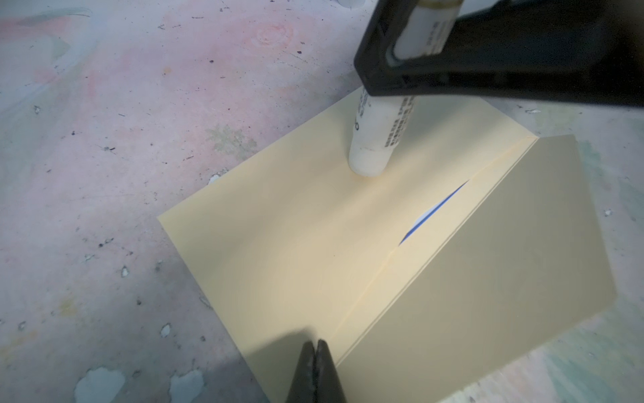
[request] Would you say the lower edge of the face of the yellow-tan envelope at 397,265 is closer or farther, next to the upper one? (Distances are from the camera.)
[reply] Closer
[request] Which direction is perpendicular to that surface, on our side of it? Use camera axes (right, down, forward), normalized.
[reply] (0.07, -0.46, -0.88)
